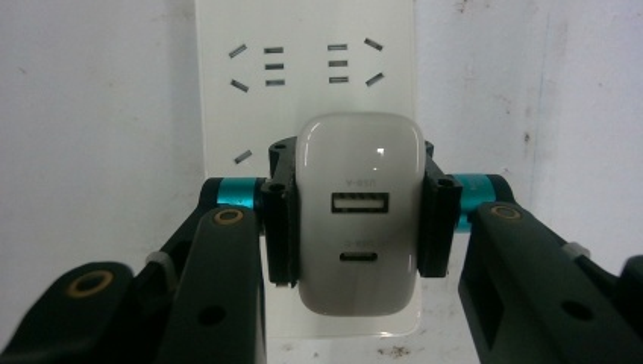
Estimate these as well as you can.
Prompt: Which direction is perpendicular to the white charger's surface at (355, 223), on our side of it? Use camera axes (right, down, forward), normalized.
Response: x=-0.04, y=0.21, z=-0.98

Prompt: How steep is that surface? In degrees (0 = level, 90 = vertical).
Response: 9°

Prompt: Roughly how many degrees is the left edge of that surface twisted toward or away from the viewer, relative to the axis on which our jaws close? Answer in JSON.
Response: {"direction": "away", "degrees": 3}

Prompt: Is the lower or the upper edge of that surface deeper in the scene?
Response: the lower edge

